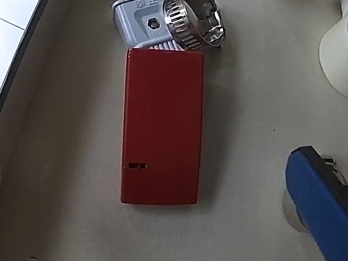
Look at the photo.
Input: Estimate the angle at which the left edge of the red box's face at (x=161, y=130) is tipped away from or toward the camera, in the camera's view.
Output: Toward the camera by 7°.
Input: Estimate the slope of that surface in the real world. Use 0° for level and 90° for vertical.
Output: 15°.
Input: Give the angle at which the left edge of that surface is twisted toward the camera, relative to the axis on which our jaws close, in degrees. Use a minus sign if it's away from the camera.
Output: 3
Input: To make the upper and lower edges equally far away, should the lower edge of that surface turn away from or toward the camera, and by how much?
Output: Turn it toward the camera by 2°.
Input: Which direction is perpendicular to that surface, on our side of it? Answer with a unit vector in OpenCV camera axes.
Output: (0.16, 0.03, -0.99)
